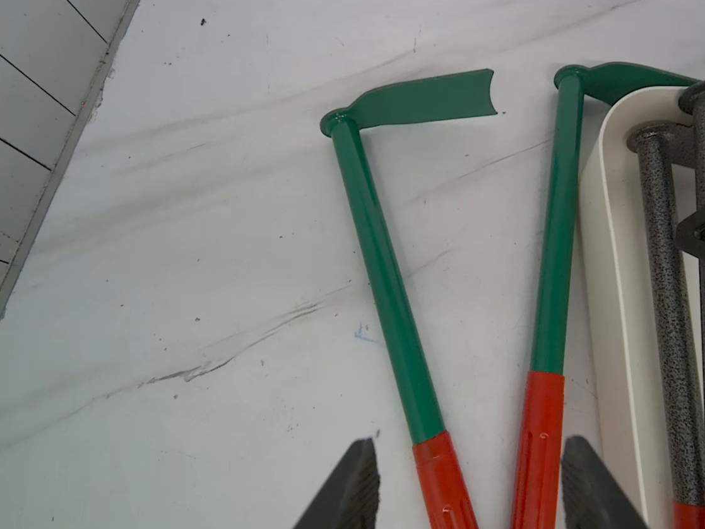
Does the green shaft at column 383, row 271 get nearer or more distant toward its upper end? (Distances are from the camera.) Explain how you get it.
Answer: Ends: upper column 340, row 113; lower column 429, row 438
Axis, lower to upper (right, down, forward): (-0.25, -0.92, 0.30)
Result: more distant
